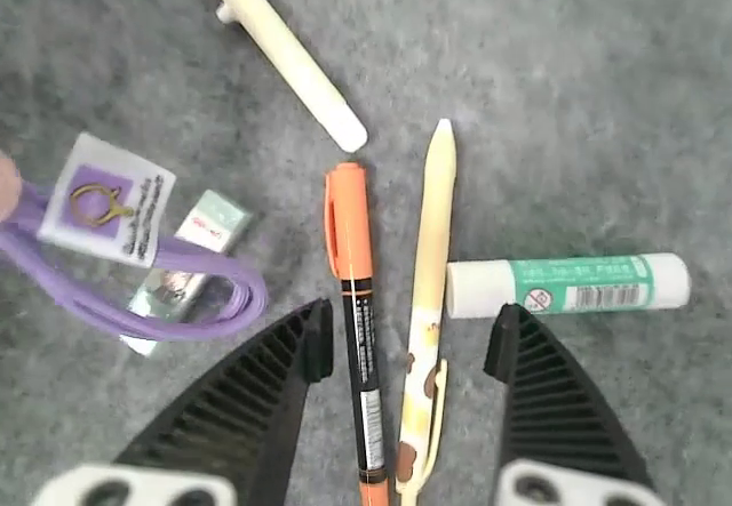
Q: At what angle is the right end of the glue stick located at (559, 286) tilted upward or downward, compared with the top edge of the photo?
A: Up by 2°
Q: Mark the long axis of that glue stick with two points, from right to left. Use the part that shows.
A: (691, 282) and (445, 289)
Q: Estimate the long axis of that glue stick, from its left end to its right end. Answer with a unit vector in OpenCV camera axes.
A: (1.00, -0.03, -0.01)
